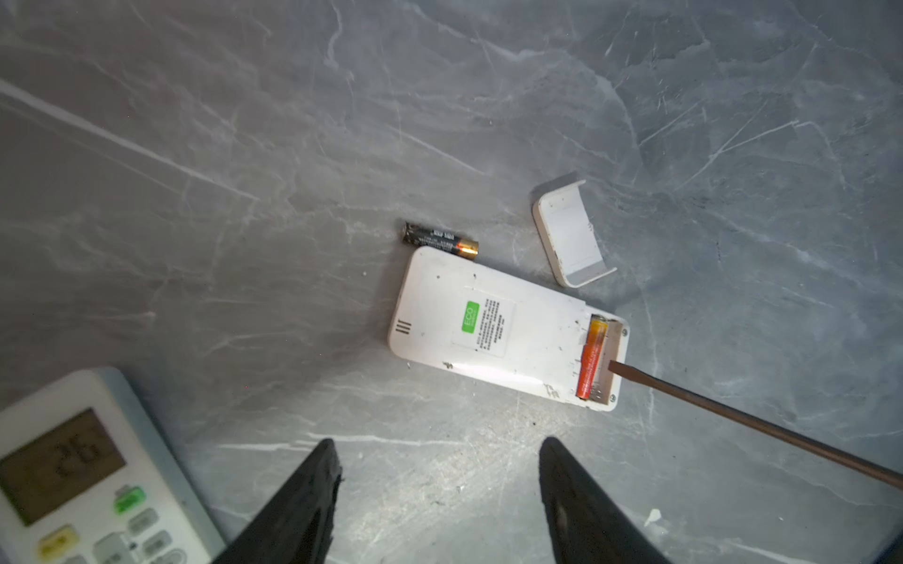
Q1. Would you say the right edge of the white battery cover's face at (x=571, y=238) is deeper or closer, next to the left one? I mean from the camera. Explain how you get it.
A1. Normal (right, down, forward): x=0.26, y=-0.04, z=-0.97
Result: deeper

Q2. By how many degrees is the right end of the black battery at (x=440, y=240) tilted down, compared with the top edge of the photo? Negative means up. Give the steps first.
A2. Ends: right (x=478, y=250); left (x=402, y=230)
Result: 15

